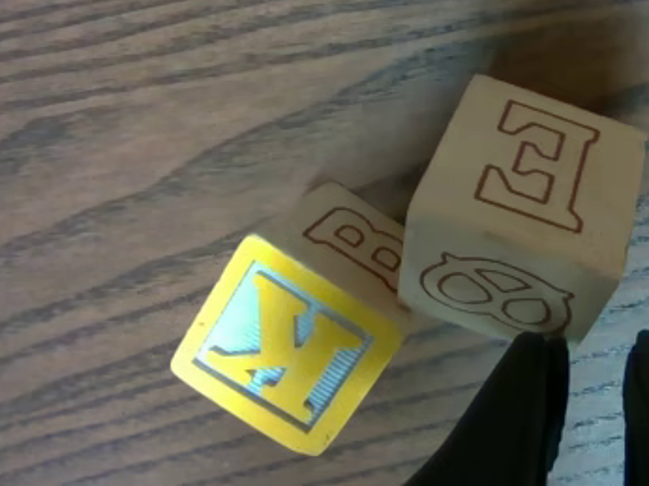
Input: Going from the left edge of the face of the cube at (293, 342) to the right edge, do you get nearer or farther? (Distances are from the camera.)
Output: nearer
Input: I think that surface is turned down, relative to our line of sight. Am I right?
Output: yes
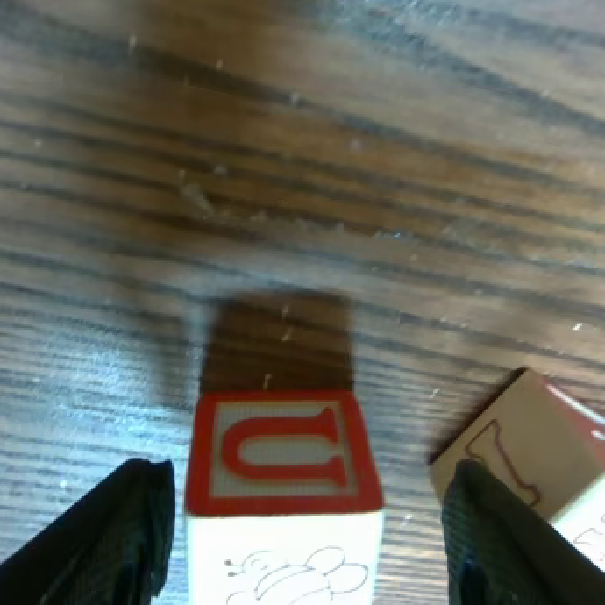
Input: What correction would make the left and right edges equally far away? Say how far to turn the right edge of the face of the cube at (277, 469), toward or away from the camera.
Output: turn it 3° toward the camera
